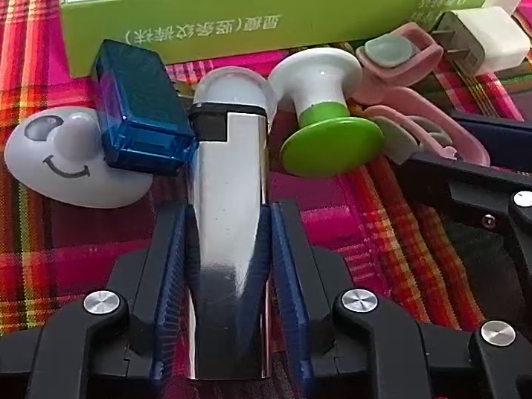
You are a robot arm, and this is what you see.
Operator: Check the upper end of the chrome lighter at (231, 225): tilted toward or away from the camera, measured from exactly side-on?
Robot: Away.
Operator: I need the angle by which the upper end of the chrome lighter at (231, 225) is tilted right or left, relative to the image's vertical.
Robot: Right by 1 degree.
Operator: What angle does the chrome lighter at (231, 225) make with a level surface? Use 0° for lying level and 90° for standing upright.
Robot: 14 degrees.
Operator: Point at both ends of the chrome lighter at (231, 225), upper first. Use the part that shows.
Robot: (234, 67) and (228, 381)
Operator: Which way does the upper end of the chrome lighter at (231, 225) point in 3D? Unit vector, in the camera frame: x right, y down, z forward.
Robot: [-0.01, -0.97, 0.23]
